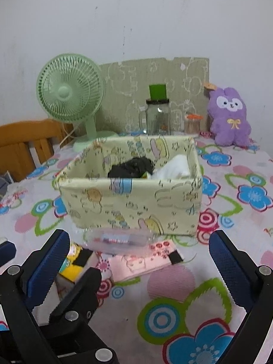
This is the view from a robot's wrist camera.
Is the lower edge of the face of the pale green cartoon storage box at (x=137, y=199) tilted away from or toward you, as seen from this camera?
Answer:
away
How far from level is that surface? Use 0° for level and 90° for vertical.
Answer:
88 deg
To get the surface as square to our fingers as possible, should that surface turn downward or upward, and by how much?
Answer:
turn it 20 deg up
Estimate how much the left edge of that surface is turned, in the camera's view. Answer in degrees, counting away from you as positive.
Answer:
11
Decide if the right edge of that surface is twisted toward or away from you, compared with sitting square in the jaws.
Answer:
toward
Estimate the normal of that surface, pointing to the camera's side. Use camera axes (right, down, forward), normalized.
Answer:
[-0.15, 0.57, -0.81]
